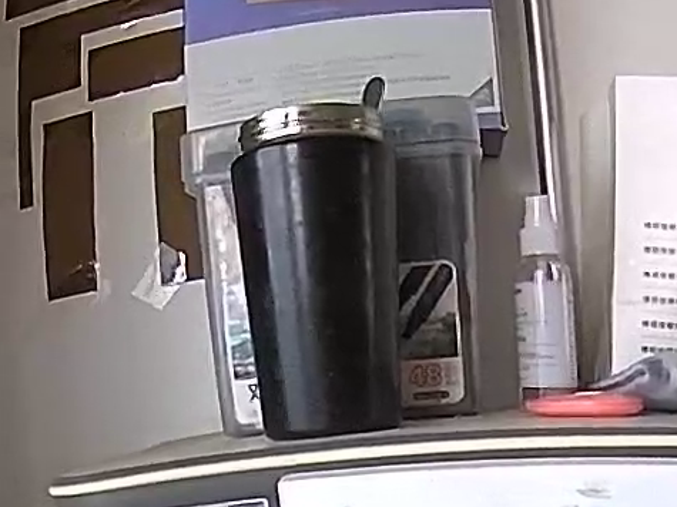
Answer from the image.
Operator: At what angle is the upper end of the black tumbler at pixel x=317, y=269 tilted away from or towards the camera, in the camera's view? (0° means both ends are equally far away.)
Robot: away from the camera by 5 deg
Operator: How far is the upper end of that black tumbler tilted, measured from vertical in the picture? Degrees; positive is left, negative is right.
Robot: 7
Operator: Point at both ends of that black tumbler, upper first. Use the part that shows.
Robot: x=298, y=105 and x=338, y=435
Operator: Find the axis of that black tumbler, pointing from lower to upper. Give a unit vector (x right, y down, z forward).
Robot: (-0.12, -0.99, 0.10)
